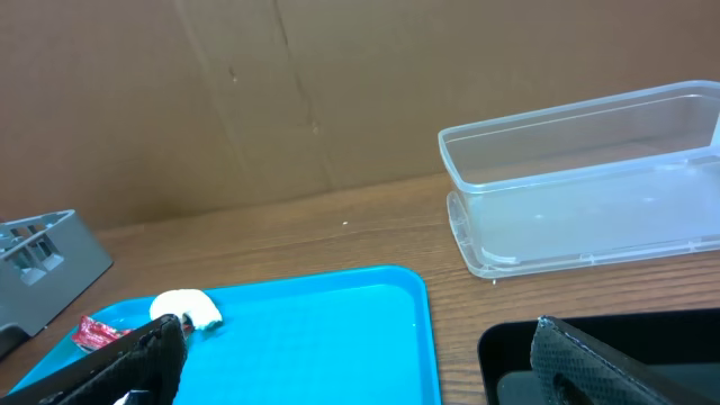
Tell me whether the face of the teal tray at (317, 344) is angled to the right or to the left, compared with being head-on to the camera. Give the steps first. Normal (right, down, forward): (-0.22, -0.87, -0.44)
Result: left
